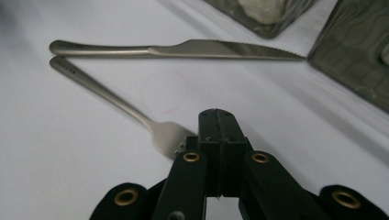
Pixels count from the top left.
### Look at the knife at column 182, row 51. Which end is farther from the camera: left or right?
the left end

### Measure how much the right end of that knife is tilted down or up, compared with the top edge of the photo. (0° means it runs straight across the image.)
0°

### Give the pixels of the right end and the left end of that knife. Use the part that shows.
column 306, row 52 and column 50, row 51

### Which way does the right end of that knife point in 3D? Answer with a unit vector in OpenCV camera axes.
x=0.99, y=0.05, z=-0.15

